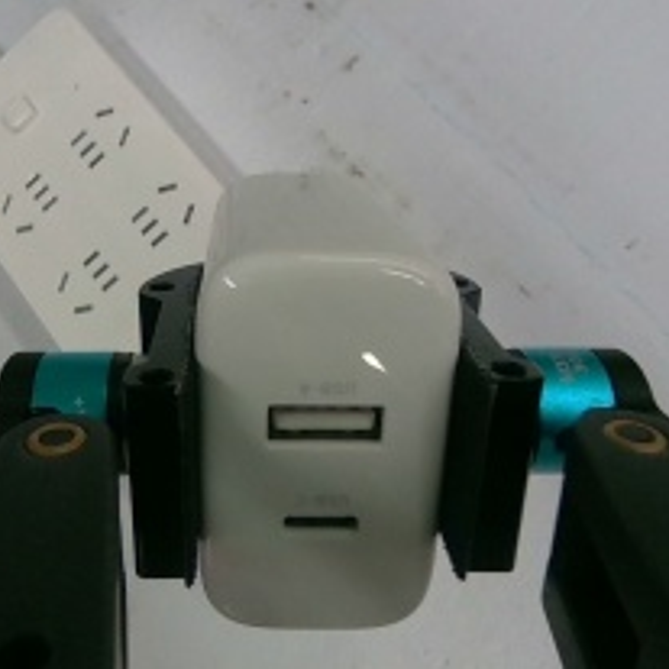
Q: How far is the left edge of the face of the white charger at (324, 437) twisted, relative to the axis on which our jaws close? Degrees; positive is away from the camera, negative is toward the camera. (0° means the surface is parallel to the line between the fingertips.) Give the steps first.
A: Normal (right, down, forward): [0.11, 0.37, -0.92]
Line between the fingertips: [0.99, 0.00, 0.16]
Result: 2
